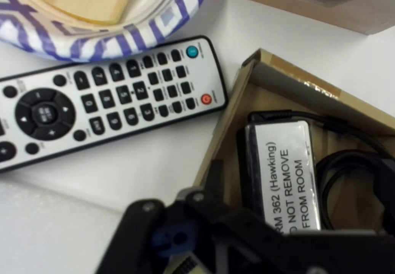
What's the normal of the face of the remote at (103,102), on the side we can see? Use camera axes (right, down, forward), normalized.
(0.12, 0.04, -0.99)
